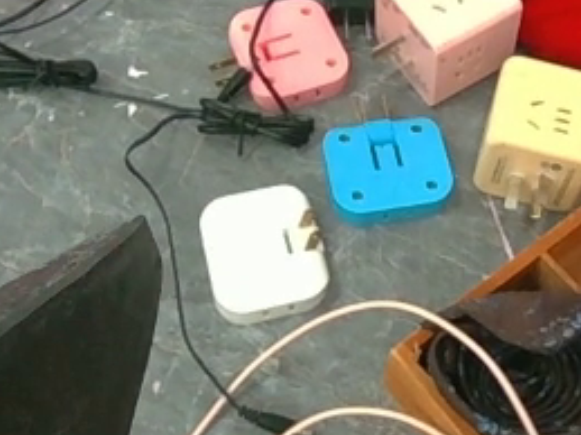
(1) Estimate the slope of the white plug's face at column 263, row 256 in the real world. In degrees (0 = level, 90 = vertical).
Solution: 1 deg
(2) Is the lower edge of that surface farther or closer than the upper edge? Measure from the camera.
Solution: closer
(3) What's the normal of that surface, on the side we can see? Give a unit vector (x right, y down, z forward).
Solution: x=-0.01, y=-0.46, z=-0.89
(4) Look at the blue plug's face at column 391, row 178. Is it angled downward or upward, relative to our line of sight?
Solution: upward
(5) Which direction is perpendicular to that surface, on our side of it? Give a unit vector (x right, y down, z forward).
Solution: x=-0.02, y=-0.47, z=-0.88
